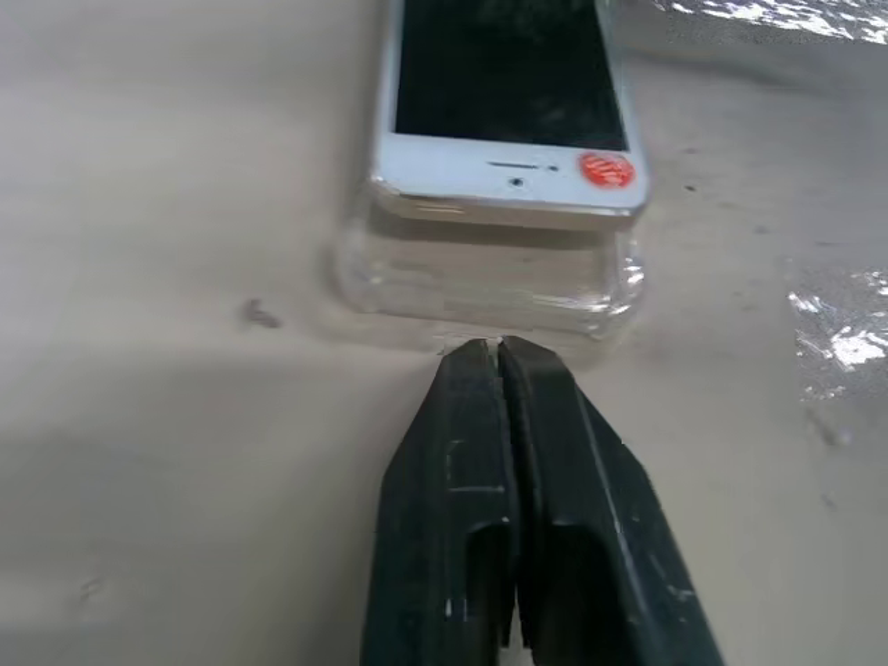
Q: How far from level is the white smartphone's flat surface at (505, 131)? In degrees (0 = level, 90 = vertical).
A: 1°.
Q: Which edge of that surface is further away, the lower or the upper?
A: The upper edge.
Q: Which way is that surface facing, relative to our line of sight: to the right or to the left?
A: To the right.
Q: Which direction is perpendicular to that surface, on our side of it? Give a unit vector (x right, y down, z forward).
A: (0.09, -0.49, -0.87)
